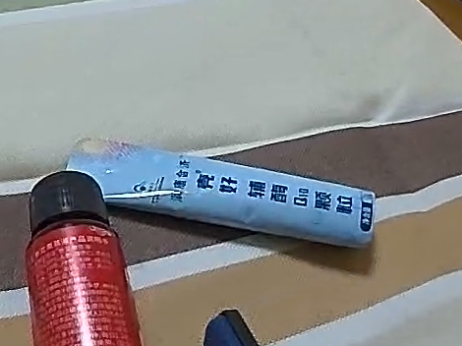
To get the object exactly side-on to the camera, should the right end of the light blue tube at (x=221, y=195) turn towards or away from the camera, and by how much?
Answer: turn it away from the camera by 2°
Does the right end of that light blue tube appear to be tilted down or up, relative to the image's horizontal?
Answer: down
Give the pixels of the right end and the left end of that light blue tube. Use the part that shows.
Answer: (x=375, y=226) and (x=66, y=165)
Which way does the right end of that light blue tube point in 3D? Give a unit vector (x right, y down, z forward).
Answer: x=0.98, y=0.18, z=-0.03
